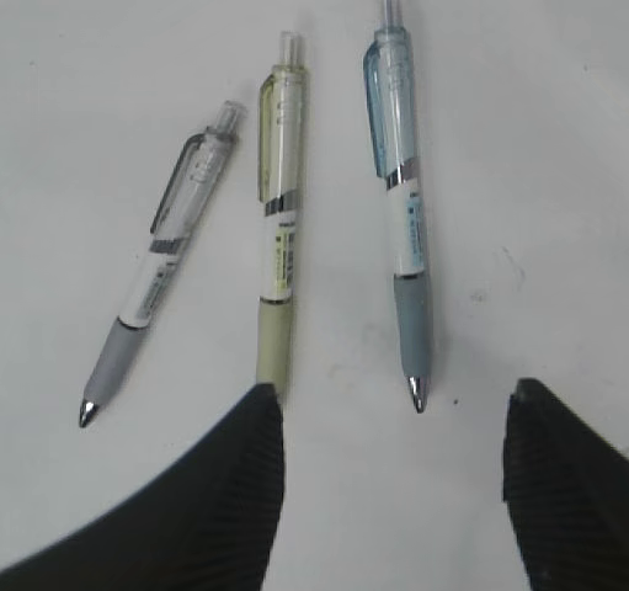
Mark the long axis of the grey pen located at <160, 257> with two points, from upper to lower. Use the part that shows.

<229, 99> and <85, 428>

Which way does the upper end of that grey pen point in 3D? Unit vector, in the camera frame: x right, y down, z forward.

(0.43, -0.83, -0.36)

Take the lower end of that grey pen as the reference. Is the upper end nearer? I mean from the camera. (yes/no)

Yes

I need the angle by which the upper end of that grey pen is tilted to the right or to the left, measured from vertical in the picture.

Right by 24 deg

